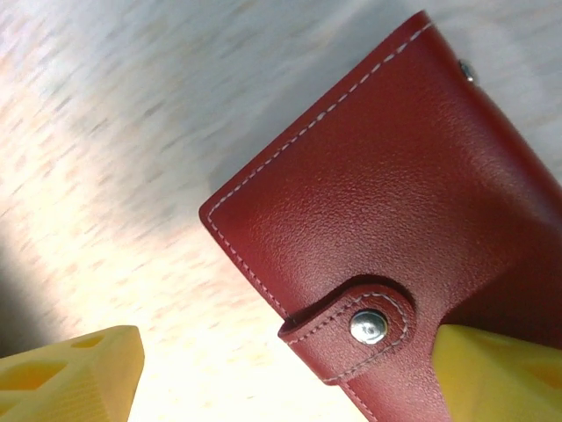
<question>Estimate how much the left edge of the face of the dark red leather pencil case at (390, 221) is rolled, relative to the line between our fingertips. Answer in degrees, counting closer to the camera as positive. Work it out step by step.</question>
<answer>Normal (right, down, forward): x=-0.29, y=0.27, z=-0.92
Line between the fingertips: x=1.00, y=-0.01, z=-0.01
Result: -16</answer>
